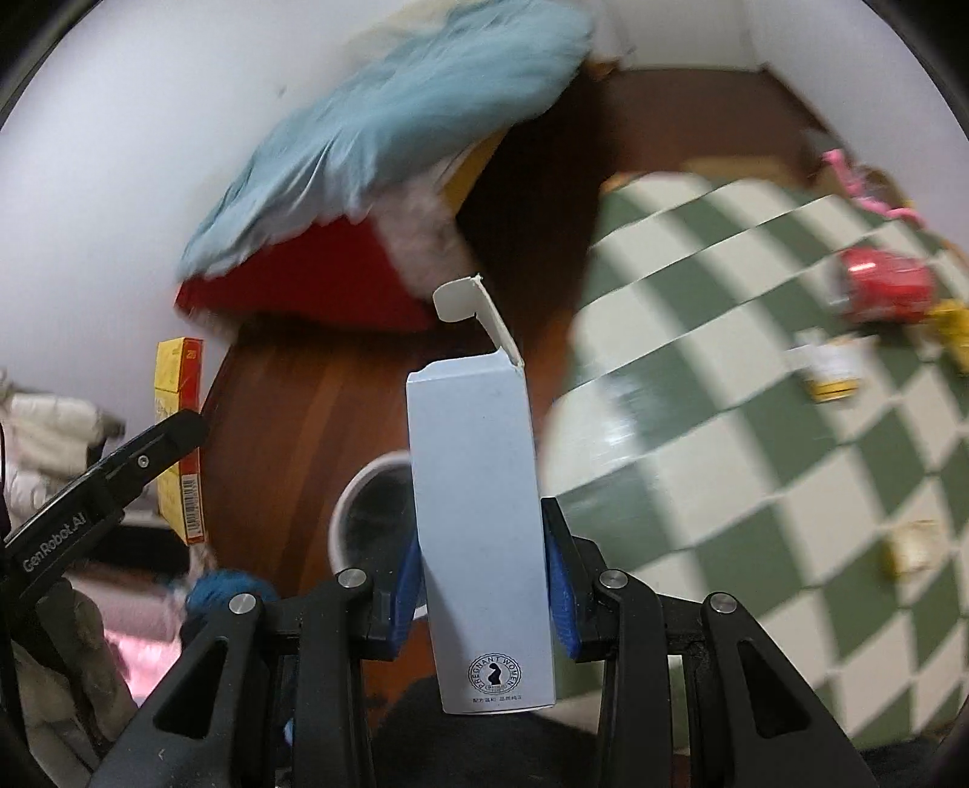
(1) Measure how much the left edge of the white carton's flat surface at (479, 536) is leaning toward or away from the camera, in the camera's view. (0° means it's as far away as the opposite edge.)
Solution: Away by 4 degrees
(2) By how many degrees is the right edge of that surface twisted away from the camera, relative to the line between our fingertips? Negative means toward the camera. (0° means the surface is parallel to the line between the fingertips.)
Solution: -4
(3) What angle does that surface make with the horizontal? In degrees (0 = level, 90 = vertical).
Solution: 25 degrees
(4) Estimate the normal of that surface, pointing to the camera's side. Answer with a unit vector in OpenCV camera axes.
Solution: x=-0.06, y=-0.25, z=-0.97
